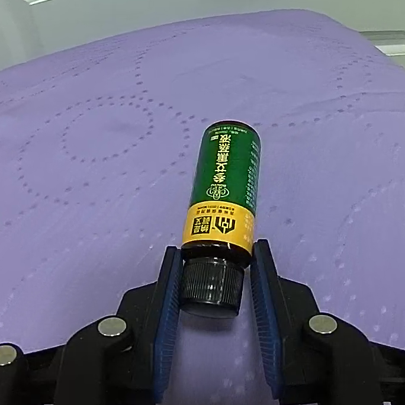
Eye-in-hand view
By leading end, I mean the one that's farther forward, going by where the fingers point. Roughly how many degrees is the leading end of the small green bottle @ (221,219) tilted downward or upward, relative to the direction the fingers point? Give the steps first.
Ends: upper (238,121); lower (203,316)
Axis, lower to upper (right, down, forward): [0.18, -0.89, 0.41]
Fingers: [0.03, -0.36, 0.93]
Result: up by 44 deg
